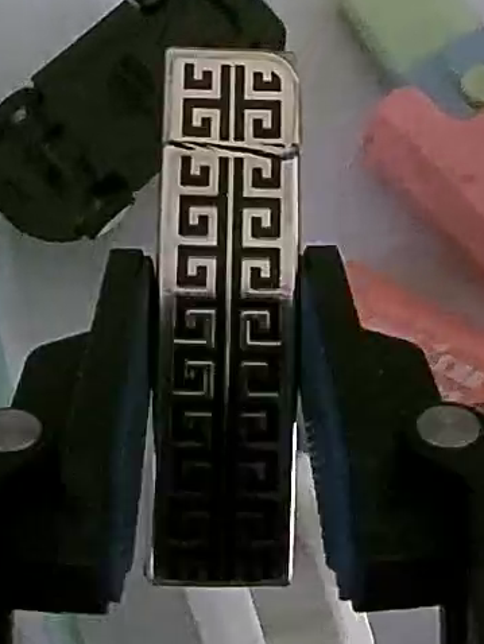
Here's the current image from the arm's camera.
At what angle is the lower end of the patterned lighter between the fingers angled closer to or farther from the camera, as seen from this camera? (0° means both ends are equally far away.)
closer by 1 degree
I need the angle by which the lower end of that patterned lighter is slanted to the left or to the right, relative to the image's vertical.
left by 1 degree
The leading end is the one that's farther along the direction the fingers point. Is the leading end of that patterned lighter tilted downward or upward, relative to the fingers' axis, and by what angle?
up by 56 degrees
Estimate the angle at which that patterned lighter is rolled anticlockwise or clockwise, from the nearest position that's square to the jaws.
clockwise by 1 degree
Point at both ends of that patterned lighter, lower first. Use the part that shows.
x=223, y=586 and x=234, y=49
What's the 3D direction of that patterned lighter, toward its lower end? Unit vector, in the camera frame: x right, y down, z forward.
[-0.02, 1.00, -0.02]
